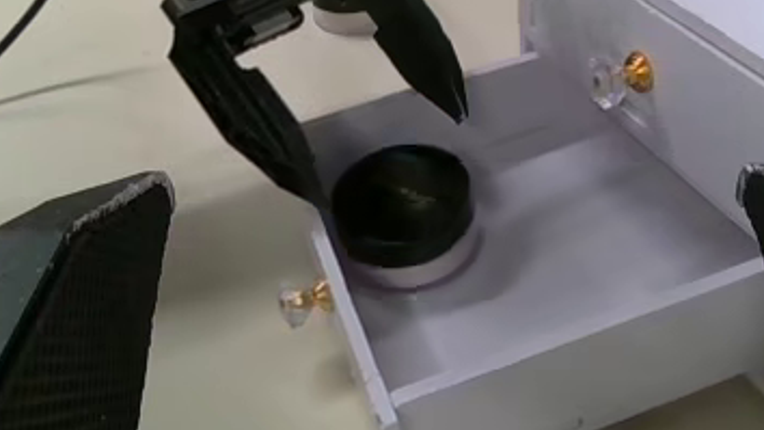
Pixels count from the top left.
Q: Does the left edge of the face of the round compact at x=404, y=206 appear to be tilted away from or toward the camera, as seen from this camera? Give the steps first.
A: Normal (right, down, forward): x=-0.14, y=-0.59, z=-0.79
Result: Away from the camera
